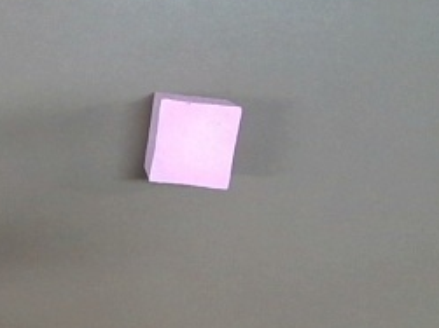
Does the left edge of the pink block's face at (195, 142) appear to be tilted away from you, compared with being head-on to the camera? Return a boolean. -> false
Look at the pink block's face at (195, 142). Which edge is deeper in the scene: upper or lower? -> lower
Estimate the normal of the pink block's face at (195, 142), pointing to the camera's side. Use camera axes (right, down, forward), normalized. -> (0.17, 0.20, -0.96)
